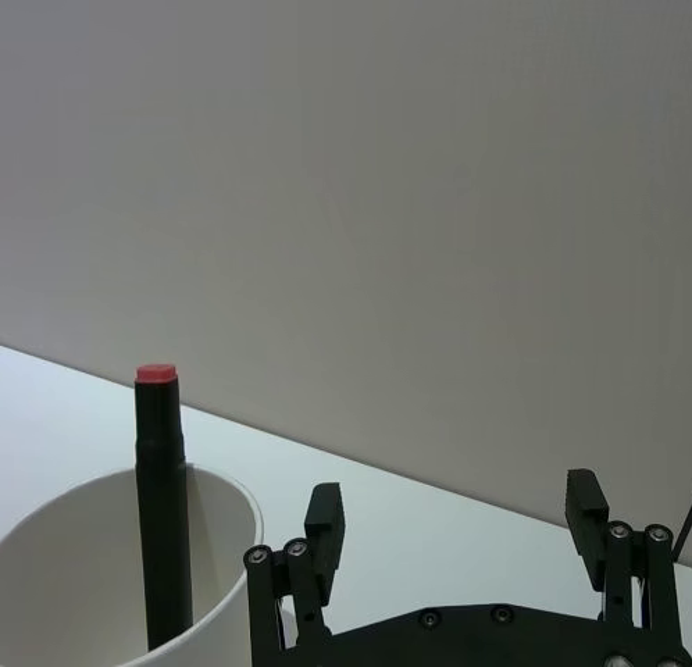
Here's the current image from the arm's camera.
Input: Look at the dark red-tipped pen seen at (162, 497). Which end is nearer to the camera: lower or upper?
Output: upper
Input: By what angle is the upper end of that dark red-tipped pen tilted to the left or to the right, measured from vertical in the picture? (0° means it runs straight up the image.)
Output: left by 4°
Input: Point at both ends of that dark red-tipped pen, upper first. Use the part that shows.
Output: (154, 364) and (171, 644)
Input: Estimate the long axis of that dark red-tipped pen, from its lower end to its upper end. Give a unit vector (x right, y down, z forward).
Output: [0.00, -0.99, -0.15]
